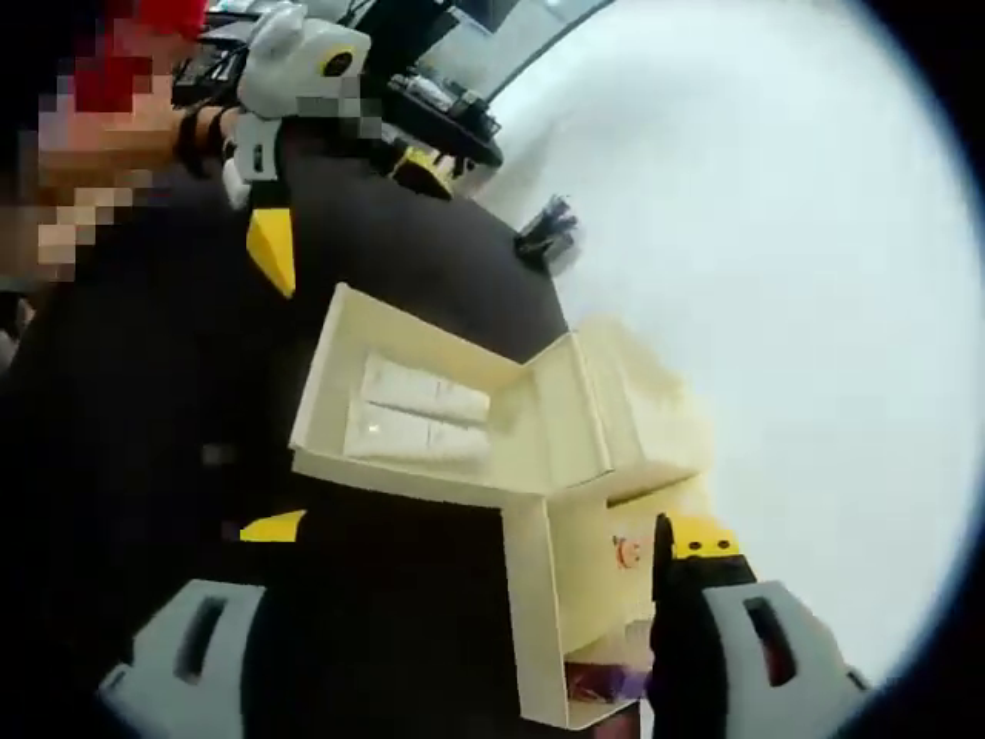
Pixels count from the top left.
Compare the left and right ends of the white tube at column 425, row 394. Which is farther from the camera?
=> The right end
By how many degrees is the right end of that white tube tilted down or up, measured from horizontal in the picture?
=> 15 degrees down
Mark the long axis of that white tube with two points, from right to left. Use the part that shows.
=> column 488, row 410 and column 362, row 377
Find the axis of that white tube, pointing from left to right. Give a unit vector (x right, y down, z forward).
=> (0.91, 0.27, 0.32)
